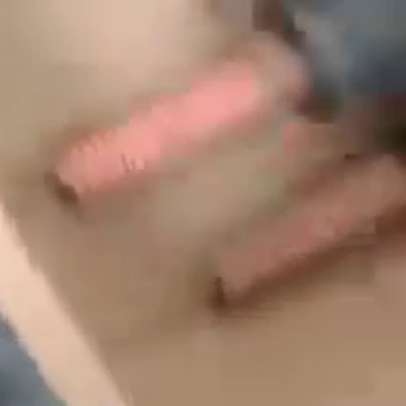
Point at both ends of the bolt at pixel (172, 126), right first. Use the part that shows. (303, 58) and (56, 187)
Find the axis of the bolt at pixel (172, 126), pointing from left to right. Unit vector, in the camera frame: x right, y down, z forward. [0.88, -0.42, 0.23]
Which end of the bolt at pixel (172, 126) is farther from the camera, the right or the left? right
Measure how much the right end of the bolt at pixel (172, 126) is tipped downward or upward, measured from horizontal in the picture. 28° up
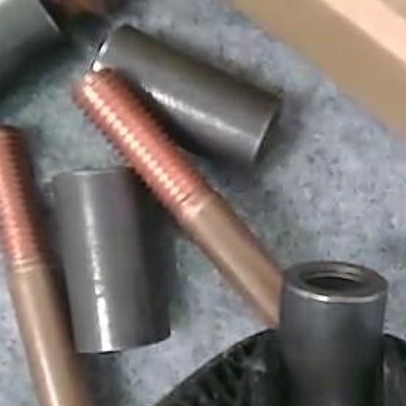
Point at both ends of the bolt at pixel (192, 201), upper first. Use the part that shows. (85, 76) and (288, 314)
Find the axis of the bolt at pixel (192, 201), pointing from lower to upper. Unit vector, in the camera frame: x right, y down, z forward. [-0.63, -0.77, 0.06]
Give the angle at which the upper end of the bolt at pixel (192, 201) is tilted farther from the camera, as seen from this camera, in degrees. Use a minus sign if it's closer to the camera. 4
